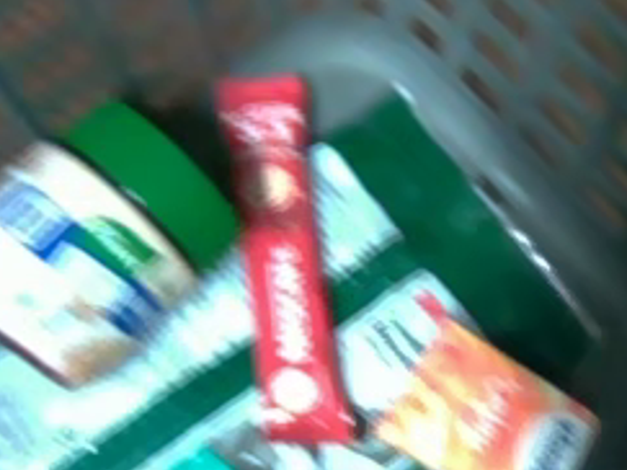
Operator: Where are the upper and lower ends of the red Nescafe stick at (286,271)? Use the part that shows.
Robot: (258,77) and (312,448)
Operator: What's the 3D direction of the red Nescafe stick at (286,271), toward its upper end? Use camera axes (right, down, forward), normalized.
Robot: x=-0.11, y=-0.89, z=0.44
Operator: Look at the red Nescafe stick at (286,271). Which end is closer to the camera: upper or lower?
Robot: lower
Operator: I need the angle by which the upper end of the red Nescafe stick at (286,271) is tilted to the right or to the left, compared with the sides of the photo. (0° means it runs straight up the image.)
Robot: left by 8 degrees
